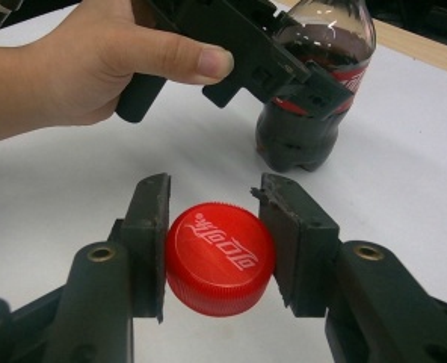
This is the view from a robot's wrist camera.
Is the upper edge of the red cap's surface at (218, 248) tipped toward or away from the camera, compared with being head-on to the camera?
away
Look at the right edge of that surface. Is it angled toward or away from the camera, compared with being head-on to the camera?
away
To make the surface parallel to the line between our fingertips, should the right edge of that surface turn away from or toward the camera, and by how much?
turn it toward the camera by 5°
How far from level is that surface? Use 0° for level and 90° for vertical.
8°
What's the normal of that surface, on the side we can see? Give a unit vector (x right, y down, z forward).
x=0.18, y=-0.66, z=-0.73
